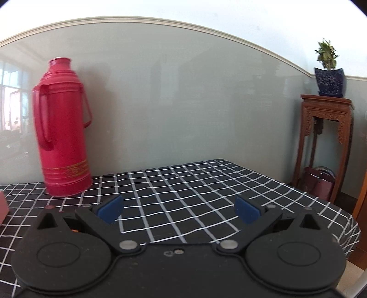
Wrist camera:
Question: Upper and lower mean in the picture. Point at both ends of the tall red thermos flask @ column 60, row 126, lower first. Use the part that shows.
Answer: column 71, row 195 and column 62, row 57

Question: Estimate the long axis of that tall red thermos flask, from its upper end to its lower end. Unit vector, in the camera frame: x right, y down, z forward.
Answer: [-0.02, 0.97, 0.23]

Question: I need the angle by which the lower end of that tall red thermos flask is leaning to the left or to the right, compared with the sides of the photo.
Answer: Right by 4 degrees.

